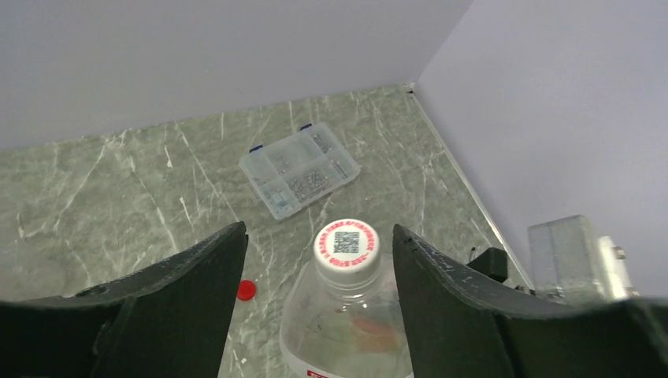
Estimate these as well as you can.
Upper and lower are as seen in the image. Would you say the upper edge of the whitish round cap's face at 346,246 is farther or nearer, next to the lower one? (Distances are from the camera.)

farther

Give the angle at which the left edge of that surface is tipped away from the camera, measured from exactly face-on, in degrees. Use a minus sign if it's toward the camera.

5

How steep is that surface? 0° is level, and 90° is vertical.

26 degrees

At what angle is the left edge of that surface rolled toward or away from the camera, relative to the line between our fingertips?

away by 7 degrees

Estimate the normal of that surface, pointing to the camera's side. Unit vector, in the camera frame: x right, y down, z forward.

[-0.12, -0.60, -0.79]

